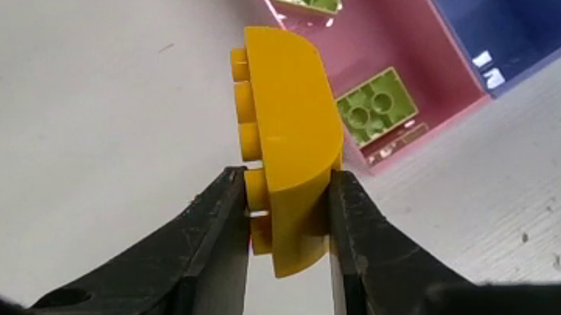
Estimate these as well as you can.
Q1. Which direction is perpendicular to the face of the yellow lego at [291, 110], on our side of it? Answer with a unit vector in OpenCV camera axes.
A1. (0.02, -0.68, -0.73)

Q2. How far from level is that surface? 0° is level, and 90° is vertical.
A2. 46 degrees

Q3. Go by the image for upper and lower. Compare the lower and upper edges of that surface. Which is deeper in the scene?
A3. The upper edge

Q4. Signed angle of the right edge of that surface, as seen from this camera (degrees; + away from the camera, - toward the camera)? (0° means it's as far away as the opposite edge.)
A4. 3

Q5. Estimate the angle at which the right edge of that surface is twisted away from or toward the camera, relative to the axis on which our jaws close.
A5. 4 degrees away from the camera

